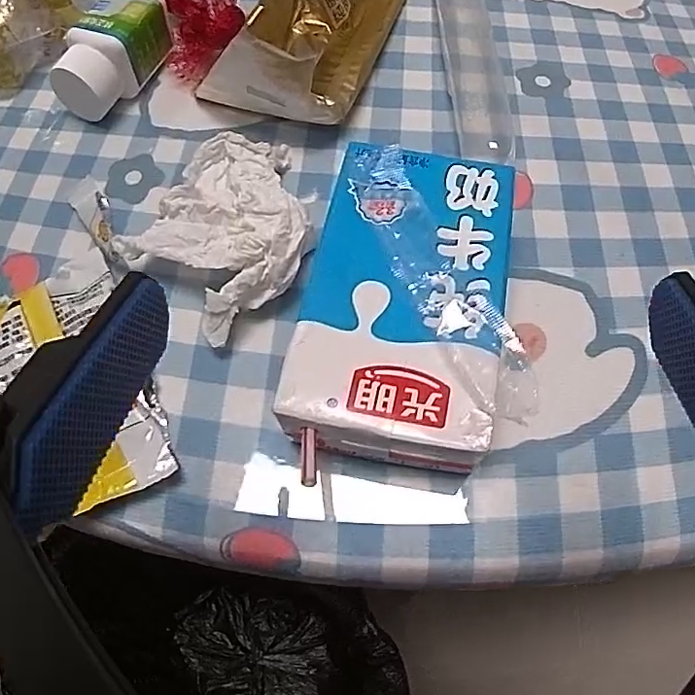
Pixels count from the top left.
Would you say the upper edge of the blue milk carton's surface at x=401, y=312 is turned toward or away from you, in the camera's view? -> Away
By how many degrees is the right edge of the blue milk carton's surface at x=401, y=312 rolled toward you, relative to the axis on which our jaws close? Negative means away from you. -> -3
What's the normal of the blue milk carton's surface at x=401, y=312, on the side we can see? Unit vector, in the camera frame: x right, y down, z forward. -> x=-0.05, y=-0.36, z=-0.93
